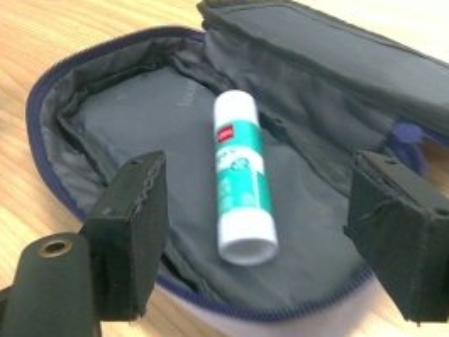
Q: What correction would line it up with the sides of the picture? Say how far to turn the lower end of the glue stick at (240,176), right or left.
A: turn it left by 6°
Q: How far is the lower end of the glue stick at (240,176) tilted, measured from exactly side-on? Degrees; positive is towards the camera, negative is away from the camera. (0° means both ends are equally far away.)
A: 40
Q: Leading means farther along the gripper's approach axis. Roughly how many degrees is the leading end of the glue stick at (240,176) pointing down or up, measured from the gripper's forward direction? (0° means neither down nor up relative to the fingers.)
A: up by 31°
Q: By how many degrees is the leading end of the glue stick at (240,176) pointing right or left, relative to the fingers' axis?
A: left by 4°
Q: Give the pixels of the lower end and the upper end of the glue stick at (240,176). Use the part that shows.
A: (250,265) and (230,90)
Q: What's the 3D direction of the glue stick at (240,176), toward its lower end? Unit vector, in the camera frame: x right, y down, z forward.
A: [0.06, 0.77, -0.63]
